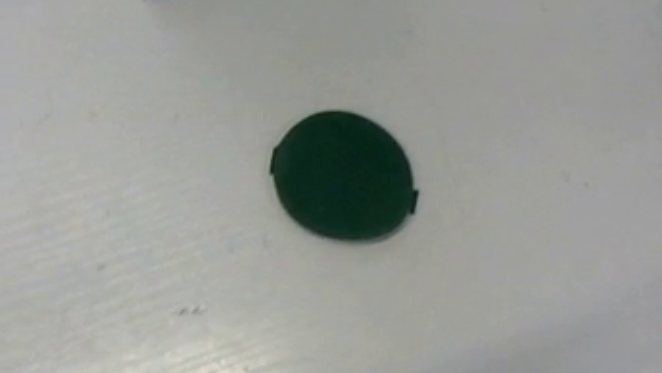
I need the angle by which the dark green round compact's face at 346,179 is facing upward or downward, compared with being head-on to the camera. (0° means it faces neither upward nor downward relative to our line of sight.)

upward by 17°

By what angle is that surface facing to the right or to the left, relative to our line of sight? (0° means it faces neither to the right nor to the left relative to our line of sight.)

to the right by 5°

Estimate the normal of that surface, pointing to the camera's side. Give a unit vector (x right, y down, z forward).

(0.06, -0.28, -0.96)

